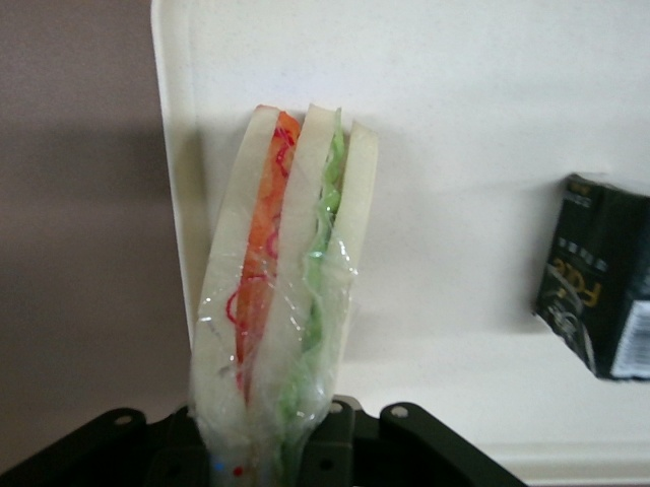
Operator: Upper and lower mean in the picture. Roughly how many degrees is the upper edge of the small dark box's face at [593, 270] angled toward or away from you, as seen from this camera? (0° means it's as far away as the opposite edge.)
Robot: away from me by 6°
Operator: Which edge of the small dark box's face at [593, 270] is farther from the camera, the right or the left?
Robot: the left edge
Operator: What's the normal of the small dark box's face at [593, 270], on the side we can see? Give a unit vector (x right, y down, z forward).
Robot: x=-0.99, y=-0.08, z=-0.08
